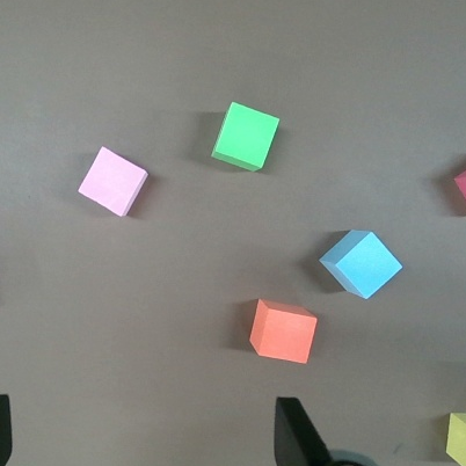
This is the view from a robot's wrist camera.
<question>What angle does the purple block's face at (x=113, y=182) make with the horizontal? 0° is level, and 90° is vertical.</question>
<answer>0 deg.</answer>
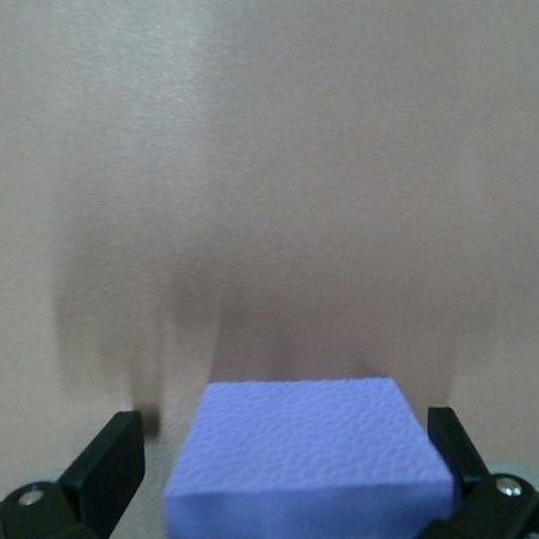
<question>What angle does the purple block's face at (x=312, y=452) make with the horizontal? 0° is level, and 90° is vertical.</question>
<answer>90 deg.</answer>
